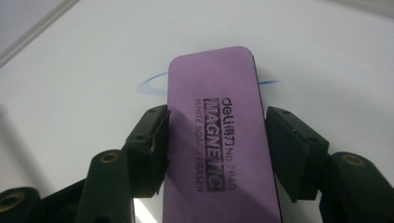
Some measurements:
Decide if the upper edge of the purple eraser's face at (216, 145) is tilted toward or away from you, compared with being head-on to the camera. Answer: Away from me.
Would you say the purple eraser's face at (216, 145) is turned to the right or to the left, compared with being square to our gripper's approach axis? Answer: To the left.
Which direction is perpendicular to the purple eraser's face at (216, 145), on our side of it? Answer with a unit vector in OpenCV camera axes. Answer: [-0.19, -0.35, -0.91]
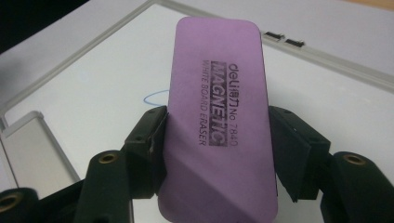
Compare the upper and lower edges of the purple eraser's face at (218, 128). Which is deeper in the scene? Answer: The upper edge.
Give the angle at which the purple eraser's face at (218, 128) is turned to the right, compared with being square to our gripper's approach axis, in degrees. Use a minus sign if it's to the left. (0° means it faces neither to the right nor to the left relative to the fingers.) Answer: -1
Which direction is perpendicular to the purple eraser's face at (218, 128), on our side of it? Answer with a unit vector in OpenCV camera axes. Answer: [-0.01, -0.32, -0.95]
